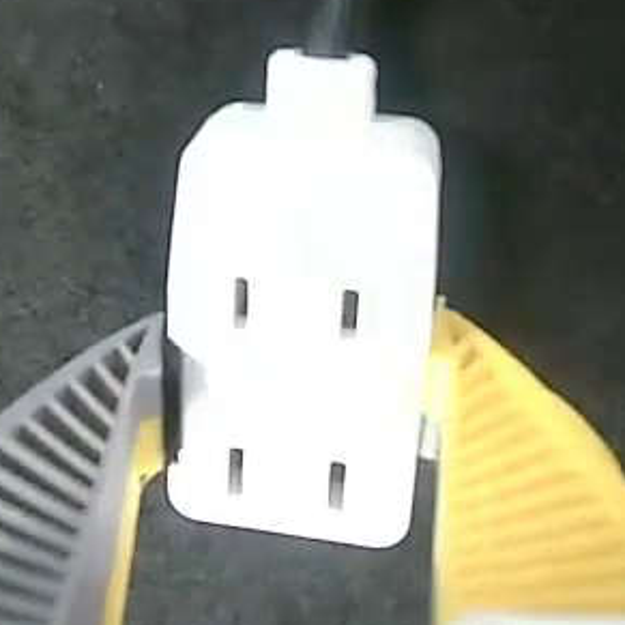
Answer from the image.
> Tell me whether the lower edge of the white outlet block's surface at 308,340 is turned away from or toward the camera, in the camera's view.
Away.
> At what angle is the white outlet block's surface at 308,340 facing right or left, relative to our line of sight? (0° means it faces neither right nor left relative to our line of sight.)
4 degrees left.
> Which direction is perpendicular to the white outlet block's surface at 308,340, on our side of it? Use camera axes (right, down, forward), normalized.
[-0.06, 0.39, -0.92]
